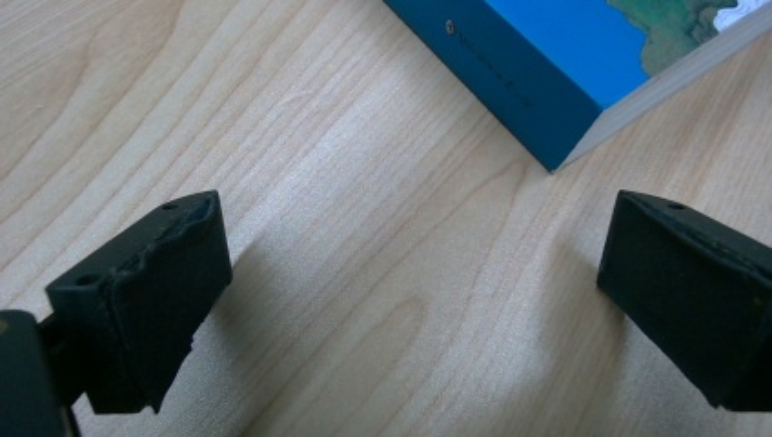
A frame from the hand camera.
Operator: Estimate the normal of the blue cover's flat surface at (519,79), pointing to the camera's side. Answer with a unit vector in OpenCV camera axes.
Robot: (-0.82, 0.53, -0.21)
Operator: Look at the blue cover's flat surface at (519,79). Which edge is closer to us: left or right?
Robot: right
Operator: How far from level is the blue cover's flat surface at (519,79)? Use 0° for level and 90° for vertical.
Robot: 89 degrees
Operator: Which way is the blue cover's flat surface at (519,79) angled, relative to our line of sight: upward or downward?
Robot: down
